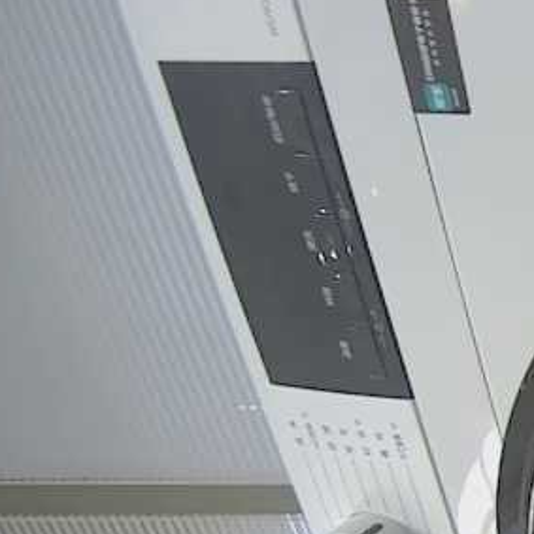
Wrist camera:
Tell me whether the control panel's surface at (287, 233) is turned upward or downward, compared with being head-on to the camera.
Down.
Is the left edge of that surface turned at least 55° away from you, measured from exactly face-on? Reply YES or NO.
NO
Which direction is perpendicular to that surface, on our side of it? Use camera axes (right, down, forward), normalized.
(-0.63, 0.34, -0.70)
